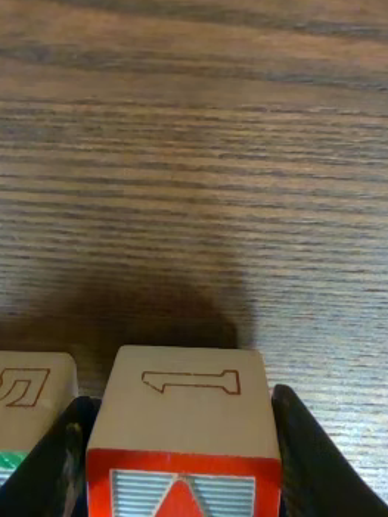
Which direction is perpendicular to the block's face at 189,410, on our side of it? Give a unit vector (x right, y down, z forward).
x=0.02, y=-0.92, z=-0.39
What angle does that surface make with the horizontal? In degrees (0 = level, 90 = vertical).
87 degrees
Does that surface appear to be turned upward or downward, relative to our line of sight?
up
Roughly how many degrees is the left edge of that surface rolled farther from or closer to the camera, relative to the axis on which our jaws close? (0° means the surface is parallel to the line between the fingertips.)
0 degrees
